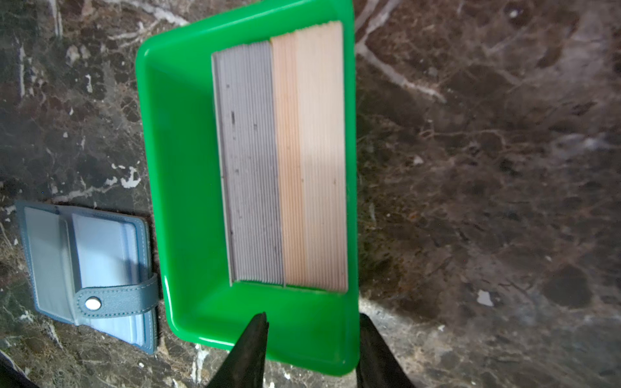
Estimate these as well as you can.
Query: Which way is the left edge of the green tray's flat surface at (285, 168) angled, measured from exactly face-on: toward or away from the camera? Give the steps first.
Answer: Normal (right, down, forward): [-0.29, 0.09, -0.95]
Result: away
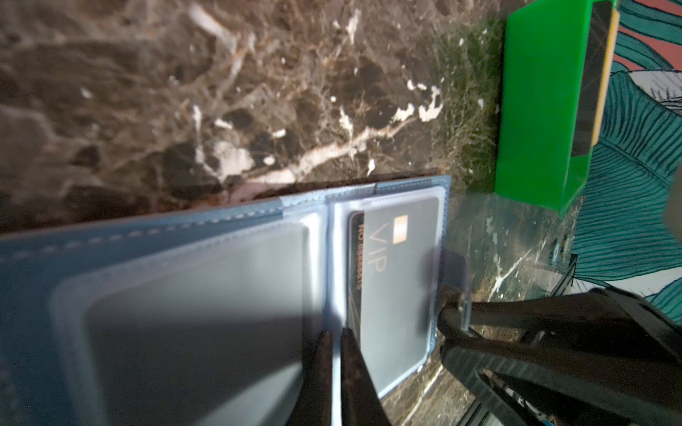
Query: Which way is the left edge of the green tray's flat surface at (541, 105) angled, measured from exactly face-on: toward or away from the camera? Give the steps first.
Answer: Normal (right, down, forward): [-0.90, 0.23, -0.37]
Result: away
